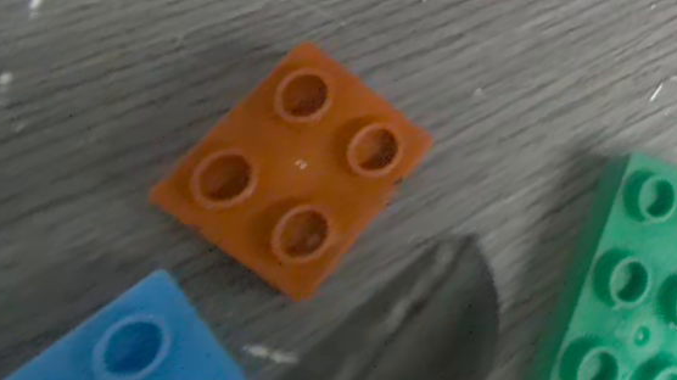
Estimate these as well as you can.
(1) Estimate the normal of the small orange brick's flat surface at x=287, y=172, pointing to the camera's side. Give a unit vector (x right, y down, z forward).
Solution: [0.09, -0.07, -0.99]
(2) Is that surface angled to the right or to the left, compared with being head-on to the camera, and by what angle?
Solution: 3° right
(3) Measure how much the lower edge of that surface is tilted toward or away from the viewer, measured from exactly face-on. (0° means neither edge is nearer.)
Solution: 5° toward
